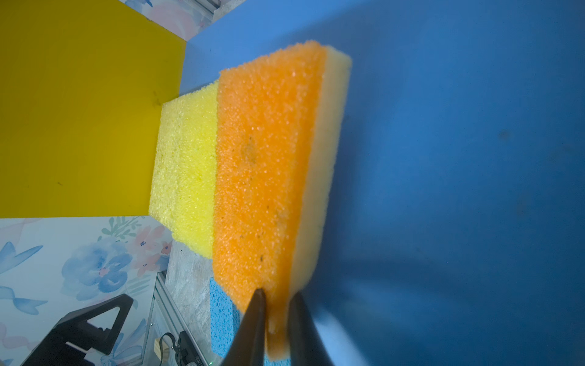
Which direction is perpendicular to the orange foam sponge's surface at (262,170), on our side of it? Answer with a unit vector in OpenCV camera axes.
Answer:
[-0.69, 0.00, -0.72]
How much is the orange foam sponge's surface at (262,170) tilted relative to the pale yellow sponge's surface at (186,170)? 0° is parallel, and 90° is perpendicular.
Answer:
5 degrees
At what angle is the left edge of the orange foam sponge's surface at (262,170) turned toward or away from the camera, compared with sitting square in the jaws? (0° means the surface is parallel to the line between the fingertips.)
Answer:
49 degrees away
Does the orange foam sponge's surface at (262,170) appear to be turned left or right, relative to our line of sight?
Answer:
left
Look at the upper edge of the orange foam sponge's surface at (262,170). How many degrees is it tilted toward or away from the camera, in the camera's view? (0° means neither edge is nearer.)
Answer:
3 degrees away
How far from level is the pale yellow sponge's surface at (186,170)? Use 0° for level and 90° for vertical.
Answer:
1 degree
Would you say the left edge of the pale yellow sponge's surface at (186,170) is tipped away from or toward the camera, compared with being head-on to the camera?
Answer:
away
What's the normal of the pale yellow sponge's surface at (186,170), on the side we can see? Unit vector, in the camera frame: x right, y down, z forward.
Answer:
[-0.64, -0.06, -0.76]
